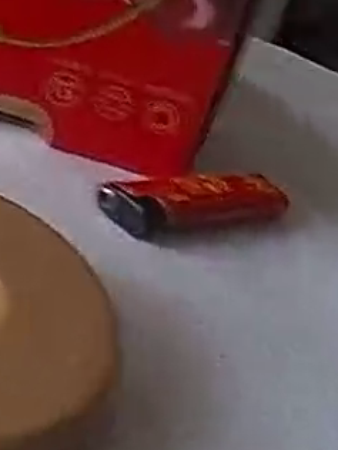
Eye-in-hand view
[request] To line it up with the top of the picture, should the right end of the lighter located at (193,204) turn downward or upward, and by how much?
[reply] Turn it downward by 4 degrees
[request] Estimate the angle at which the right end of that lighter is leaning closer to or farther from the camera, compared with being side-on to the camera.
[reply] Farther from the camera by 50 degrees
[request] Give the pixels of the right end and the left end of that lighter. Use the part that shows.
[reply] (288,200) and (98,212)
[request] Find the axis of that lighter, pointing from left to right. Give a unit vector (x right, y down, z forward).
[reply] x=0.67, y=-0.10, z=0.74
